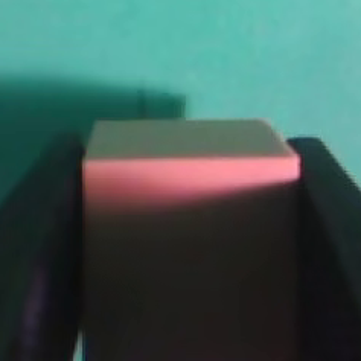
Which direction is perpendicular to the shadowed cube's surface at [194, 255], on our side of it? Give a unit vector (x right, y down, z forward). [0.07, 0.30, -0.95]
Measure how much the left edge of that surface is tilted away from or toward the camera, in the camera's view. 5° toward.
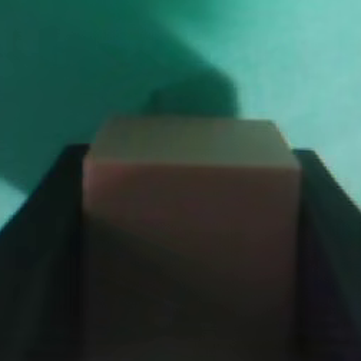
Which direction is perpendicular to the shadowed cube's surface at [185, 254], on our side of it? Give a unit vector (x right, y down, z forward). [-0.03, 0.38, -0.92]
